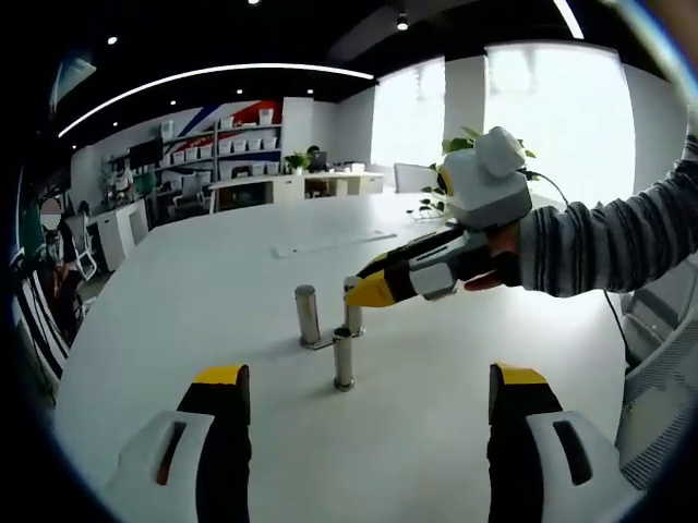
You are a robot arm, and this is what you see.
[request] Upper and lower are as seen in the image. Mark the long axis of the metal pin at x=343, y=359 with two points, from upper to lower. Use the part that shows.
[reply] x=341, y=327 and x=344, y=391
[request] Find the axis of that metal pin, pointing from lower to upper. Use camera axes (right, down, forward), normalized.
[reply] [0.00, -0.91, -0.41]
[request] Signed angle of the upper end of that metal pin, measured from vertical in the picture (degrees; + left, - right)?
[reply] 2
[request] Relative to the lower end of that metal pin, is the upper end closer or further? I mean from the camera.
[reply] Closer
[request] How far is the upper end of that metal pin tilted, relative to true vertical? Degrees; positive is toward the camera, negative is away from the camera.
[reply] -1
